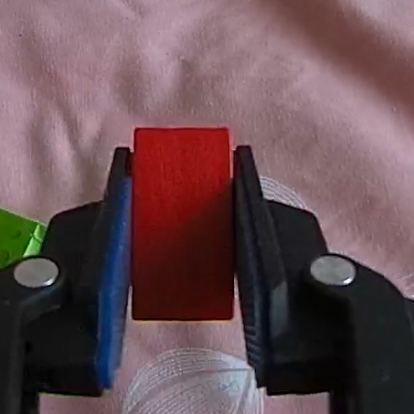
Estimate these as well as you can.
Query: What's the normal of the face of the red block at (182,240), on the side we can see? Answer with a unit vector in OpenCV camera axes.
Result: x=0.01, y=0.00, z=-1.00
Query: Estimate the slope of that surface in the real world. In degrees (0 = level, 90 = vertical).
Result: 10 degrees
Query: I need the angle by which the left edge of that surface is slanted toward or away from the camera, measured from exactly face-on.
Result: 2 degrees away
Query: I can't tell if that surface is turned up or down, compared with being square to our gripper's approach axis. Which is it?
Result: up
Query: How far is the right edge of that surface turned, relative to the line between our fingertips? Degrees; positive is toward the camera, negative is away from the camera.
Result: 3
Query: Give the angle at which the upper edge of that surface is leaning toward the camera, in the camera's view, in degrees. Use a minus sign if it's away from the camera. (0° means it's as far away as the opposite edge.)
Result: 3
